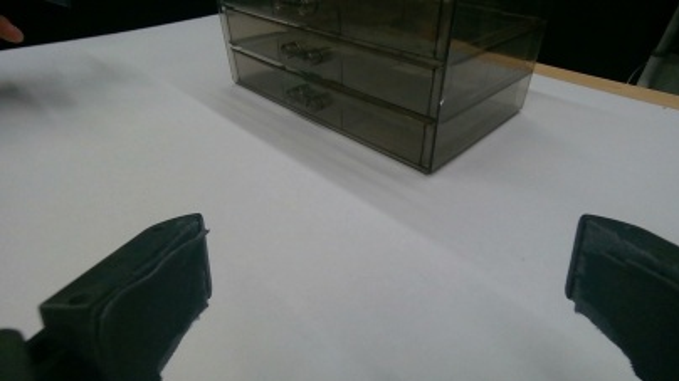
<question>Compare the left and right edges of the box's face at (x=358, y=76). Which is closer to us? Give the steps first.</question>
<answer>Normal (right, down, forward): x=-0.72, y=0.41, z=-0.56
Result: Right</answer>
